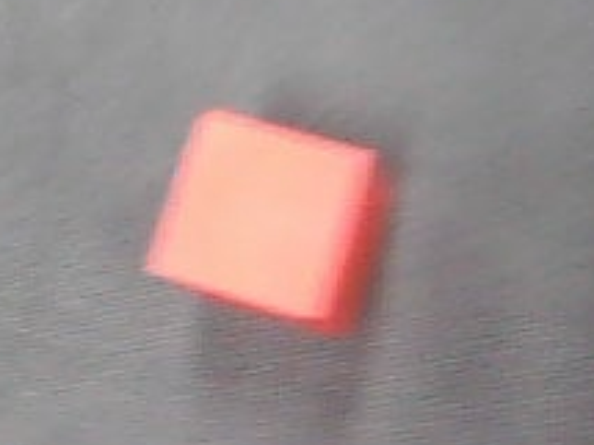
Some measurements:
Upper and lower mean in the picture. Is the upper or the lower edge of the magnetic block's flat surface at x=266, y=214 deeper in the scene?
Upper.
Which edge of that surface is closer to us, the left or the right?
Right.
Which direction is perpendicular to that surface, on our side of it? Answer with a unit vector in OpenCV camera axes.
(-0.17, -0.21, -0.96)
